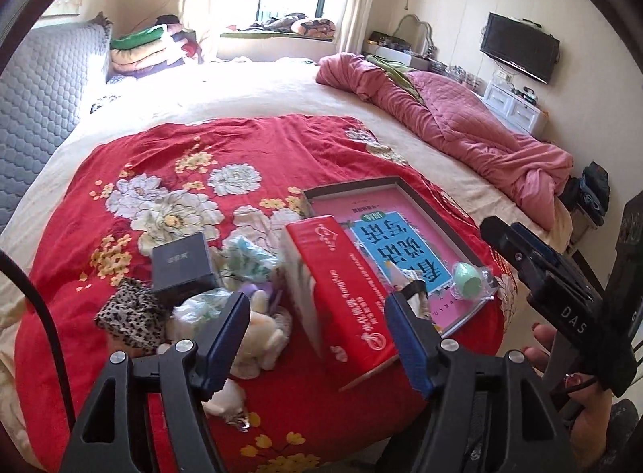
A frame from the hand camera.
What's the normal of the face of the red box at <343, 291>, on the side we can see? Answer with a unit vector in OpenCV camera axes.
x=0.19, y=-0.68, z=-0.71

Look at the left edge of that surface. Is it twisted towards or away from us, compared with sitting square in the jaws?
Towards us.

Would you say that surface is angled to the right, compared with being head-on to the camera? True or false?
True.

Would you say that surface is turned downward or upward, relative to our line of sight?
Upward.

